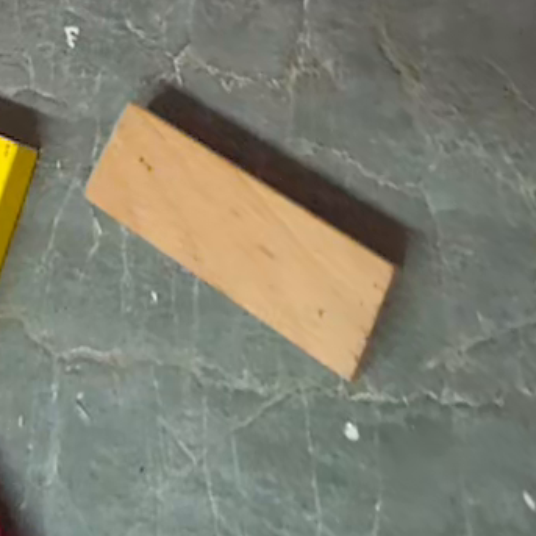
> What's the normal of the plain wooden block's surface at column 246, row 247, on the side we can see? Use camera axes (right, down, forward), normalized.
[-0.21, -0.03, -0.98]
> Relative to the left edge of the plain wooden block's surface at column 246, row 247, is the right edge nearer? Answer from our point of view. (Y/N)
Y
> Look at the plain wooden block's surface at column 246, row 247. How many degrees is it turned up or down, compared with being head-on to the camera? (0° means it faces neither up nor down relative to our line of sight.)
3 degrees up
